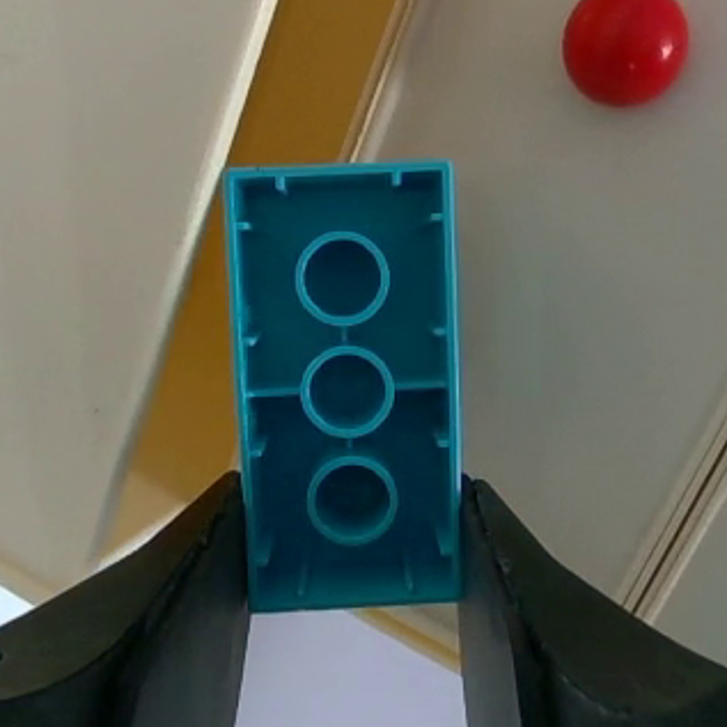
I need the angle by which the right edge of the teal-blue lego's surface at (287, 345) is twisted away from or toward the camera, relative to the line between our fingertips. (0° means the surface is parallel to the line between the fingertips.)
0 deg
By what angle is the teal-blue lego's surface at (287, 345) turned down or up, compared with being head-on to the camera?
2 deg down
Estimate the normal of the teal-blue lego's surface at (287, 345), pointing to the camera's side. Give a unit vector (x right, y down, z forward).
(-0.04, 0.06, -1.00)
